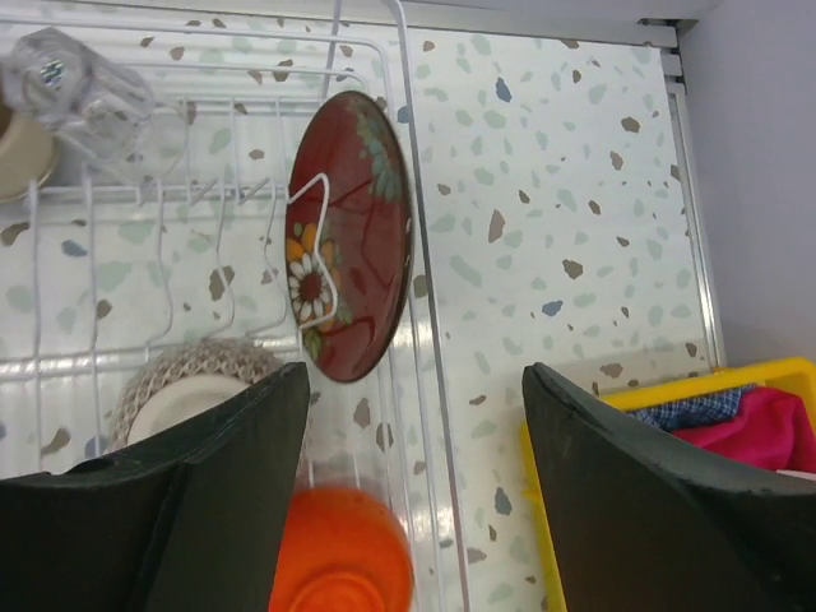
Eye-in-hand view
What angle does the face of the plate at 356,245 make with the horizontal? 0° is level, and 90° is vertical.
72°

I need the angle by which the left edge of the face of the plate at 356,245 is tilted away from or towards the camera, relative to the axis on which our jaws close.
56° away

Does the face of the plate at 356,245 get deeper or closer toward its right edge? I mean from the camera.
closer

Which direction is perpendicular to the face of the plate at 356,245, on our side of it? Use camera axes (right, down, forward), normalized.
x=-0.84, y=0.03, z=-0.54

